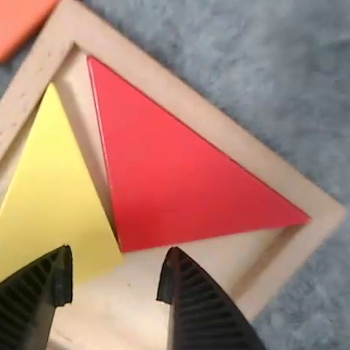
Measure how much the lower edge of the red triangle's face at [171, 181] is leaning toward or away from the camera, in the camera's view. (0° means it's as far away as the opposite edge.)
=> 14° away.
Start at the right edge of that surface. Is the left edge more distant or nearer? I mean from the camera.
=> Nearer.
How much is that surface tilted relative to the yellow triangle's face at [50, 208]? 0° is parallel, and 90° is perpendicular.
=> 2°.
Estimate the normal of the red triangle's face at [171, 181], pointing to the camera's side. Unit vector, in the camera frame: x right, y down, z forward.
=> (0.20, 0.22, -0.95)
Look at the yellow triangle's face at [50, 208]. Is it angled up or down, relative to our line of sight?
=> Down.
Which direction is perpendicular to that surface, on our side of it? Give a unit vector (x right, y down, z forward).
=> (0.24, 0.22, -0.95)
